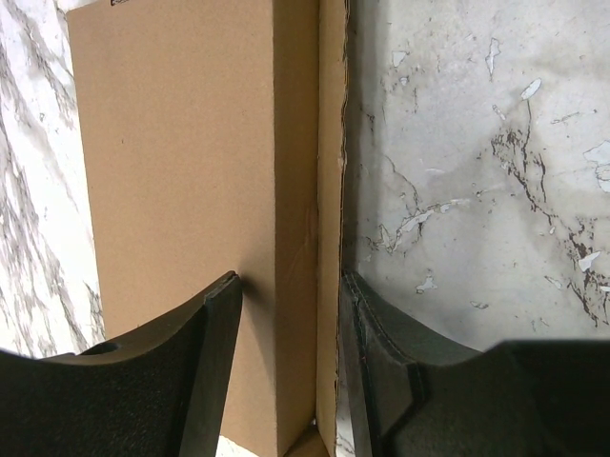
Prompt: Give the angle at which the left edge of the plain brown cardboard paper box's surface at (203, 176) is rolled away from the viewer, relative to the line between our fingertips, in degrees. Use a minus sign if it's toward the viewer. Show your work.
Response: Normal (right, down, forward): (-0.54, 0.17, -0.82)
Line between the fingertips: (1.00, -0.01, 0.00)
Result: 33

